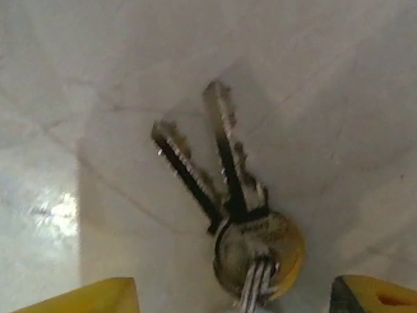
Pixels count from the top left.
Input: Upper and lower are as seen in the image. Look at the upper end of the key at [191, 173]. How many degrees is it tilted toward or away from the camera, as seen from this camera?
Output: Toward by 14°.
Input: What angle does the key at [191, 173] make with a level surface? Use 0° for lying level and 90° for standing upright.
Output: 2°.
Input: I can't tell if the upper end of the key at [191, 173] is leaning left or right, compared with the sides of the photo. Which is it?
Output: Left.
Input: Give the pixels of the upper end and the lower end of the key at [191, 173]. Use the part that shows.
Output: [156, 122] and [225, 225]
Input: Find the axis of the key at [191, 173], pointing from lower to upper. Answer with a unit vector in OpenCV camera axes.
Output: x=-0.53, y=-0.82, z=-0.22
